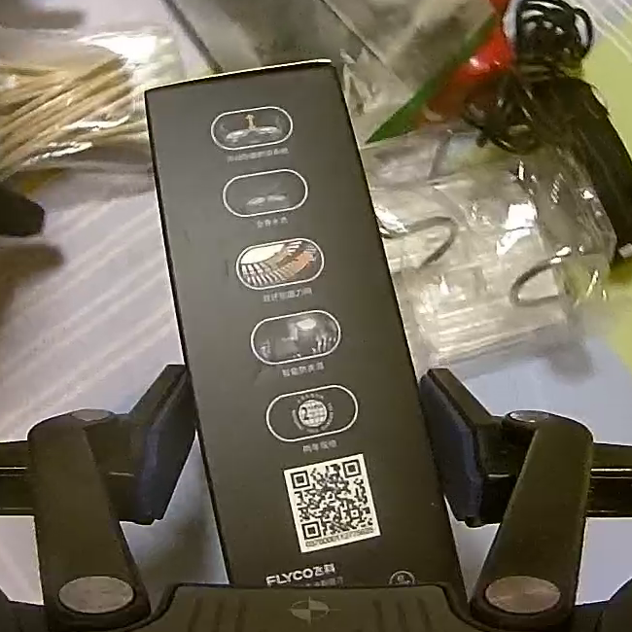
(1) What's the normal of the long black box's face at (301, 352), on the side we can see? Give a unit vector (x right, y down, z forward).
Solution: (0.09, -0.21, -0.97)
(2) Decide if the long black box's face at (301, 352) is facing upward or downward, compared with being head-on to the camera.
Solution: Upward
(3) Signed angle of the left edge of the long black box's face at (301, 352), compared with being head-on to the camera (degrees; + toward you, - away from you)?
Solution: 4
